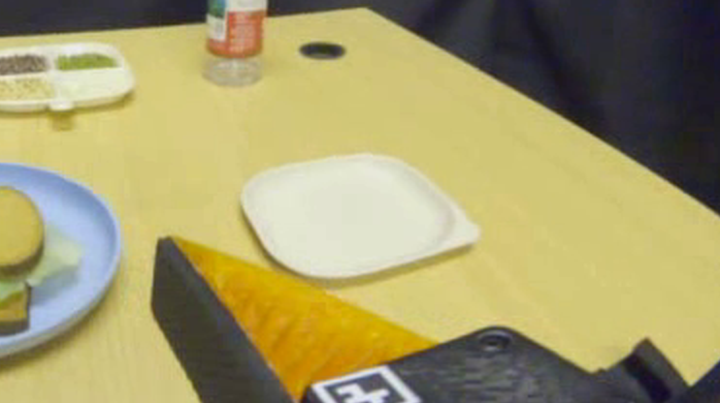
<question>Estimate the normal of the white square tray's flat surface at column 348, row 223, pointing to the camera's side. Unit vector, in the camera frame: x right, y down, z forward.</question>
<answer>(0.11, -0.79, -0.60)</answer>
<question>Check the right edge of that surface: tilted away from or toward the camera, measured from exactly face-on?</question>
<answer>Away.</answer>
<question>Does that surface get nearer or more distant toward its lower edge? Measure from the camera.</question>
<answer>Nearer.</answer>
